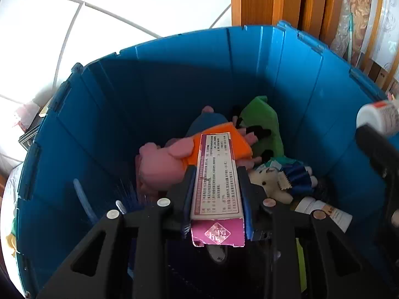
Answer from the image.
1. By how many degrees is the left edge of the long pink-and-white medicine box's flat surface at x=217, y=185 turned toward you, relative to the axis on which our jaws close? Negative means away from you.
-5
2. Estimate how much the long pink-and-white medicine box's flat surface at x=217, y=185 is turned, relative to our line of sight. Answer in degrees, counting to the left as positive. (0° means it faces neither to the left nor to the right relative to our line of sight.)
6
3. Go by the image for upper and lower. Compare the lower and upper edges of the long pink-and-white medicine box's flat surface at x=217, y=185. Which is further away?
Upper.
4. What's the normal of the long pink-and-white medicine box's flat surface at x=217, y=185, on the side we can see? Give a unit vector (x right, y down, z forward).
[-0.12, -0.85, -0.52]
